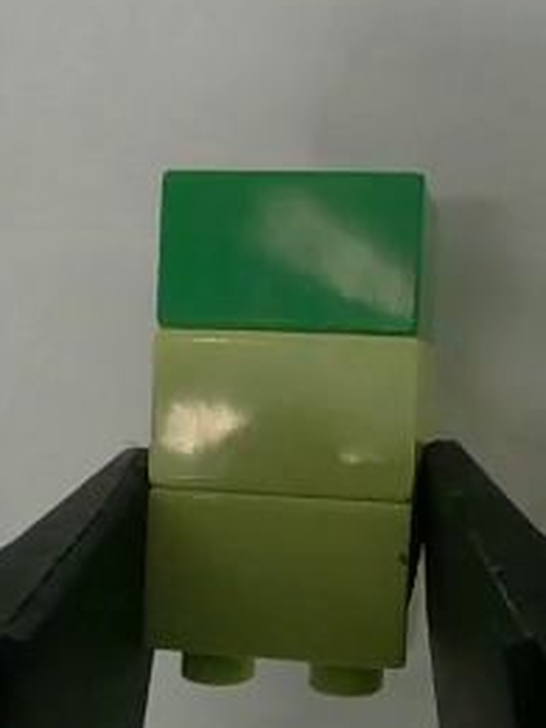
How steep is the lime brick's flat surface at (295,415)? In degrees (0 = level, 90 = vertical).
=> 21 deg.
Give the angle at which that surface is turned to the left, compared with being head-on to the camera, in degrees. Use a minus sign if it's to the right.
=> 7
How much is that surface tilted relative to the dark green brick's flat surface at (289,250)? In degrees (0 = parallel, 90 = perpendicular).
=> 3 deg.
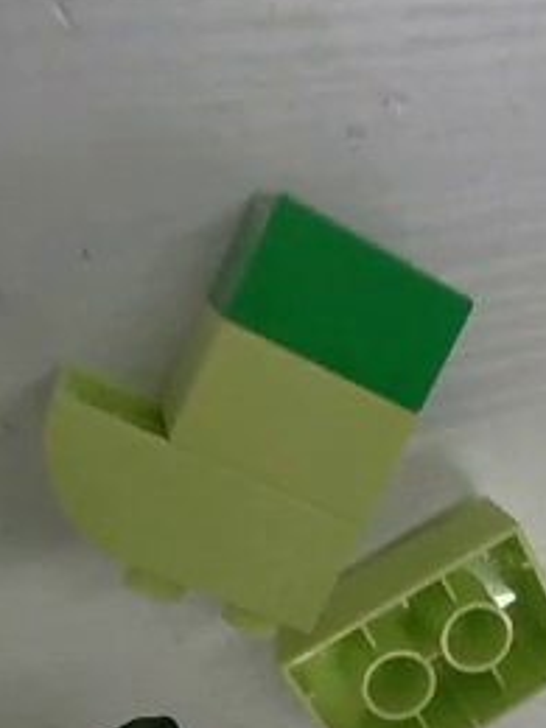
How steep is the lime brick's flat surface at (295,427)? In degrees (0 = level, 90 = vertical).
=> 0 deg.
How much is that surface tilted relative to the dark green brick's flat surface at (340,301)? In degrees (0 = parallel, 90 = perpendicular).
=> 0 deg.
